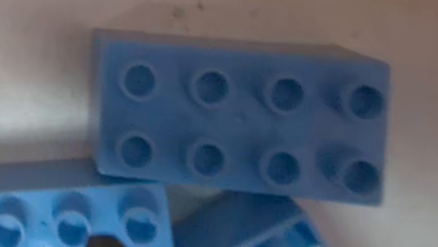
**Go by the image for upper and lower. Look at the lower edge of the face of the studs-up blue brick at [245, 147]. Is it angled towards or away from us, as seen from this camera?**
away from us

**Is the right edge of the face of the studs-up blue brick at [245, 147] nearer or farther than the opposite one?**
farther

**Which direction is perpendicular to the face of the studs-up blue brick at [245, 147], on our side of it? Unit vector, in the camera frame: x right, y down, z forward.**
(0.25, 0.27, -0.93)

